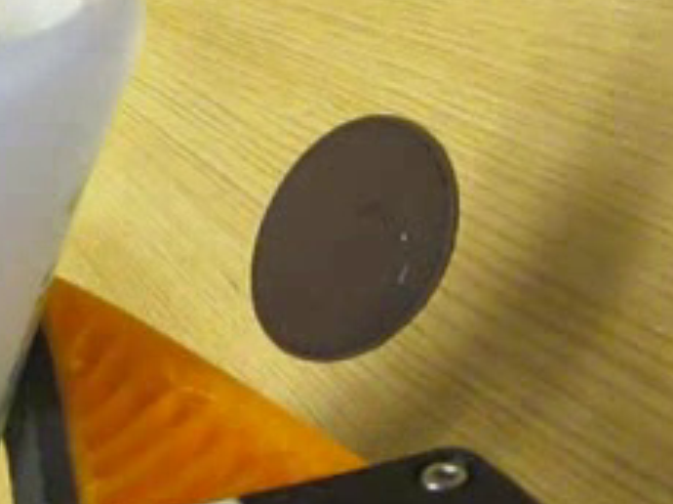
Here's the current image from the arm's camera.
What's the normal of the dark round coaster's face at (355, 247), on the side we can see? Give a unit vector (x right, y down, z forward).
[-0.68, -0.17, -0.71]
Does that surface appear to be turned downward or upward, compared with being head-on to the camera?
up
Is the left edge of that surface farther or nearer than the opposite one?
farther
